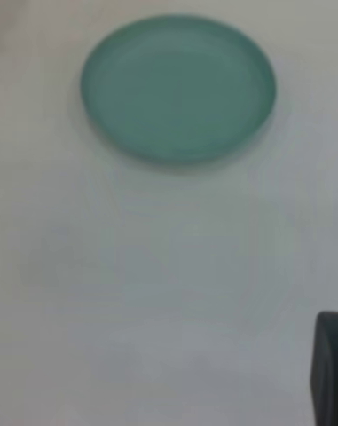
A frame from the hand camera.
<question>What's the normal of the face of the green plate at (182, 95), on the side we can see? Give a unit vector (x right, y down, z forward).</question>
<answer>(0.01, -0.49, -0.87)</answer>
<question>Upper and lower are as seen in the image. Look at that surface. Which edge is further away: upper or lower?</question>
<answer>Upper.</answer>
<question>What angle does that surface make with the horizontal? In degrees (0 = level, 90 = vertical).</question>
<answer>1°.</answer>
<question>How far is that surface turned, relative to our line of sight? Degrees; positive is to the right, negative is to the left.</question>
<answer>2</answer>
